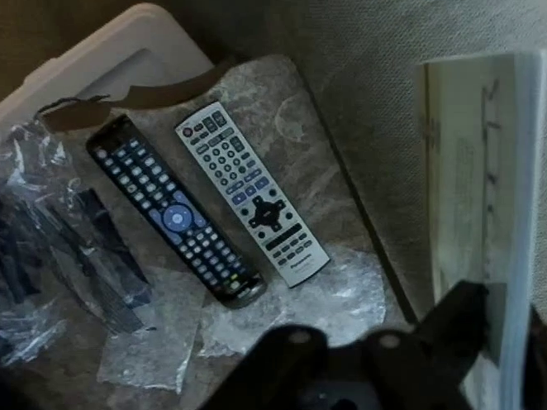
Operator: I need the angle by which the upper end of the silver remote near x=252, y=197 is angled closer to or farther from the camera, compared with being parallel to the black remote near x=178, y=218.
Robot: Farther by 6 deg.
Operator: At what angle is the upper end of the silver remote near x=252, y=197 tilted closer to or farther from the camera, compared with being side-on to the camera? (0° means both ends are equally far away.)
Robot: Closer by 3 deg.
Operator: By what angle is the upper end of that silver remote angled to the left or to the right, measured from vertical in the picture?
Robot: Left by 35 deg.
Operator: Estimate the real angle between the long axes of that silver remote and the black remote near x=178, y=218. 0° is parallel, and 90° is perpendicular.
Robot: 6 deg.
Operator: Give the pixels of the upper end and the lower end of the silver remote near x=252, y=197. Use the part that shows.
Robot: x=194, y=113 and x=308, y=277
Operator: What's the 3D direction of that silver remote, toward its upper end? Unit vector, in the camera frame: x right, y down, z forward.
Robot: (-0.56, -0.82, -0.07)
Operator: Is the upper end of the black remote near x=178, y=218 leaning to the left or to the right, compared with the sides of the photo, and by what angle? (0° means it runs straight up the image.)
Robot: Left by 40 deg.
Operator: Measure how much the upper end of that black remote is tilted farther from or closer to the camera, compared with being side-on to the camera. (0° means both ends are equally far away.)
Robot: Closer by 6 deg.
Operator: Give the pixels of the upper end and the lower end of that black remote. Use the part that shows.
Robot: x=103, y=126 and x=248, y=303
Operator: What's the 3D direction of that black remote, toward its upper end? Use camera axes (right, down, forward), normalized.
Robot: (-0.59, -0.79, -0.18)
